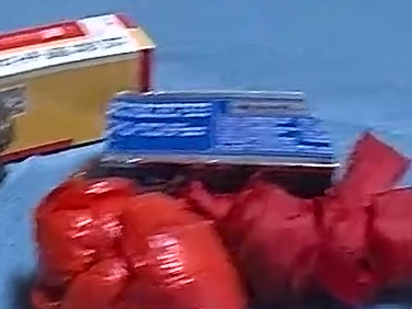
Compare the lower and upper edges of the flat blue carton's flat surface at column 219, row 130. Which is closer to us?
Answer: the lower edge
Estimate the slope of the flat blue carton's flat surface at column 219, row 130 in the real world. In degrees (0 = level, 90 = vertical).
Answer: 2 degrees
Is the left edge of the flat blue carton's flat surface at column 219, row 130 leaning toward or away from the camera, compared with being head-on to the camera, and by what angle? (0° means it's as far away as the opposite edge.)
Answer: toward the camera by 3 degrees
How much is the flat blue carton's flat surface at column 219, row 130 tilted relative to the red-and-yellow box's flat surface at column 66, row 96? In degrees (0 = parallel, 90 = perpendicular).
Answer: 88 degrees
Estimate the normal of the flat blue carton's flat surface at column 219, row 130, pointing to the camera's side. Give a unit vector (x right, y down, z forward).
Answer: [0.01, -0.81, -0.58]
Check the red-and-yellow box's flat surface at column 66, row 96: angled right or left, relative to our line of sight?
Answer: right
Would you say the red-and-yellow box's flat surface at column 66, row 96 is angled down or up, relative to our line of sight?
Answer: down
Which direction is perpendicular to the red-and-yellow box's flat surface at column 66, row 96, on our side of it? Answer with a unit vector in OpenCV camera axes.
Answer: [0.38, 0.51, -0.77]
